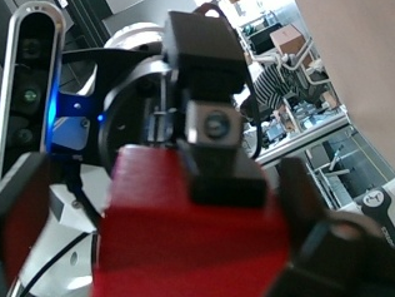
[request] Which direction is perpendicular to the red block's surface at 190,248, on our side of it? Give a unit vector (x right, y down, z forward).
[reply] [-0.02, 0.19, -0.98]
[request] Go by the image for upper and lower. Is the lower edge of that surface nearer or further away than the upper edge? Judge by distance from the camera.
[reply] Further away.
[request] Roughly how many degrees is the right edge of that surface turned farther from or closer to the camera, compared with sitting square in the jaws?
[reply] 1° closer to the camera.
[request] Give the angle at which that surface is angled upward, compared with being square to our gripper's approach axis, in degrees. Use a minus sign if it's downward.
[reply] 13
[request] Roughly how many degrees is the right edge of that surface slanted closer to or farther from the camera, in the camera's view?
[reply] 2° closer to the camera.
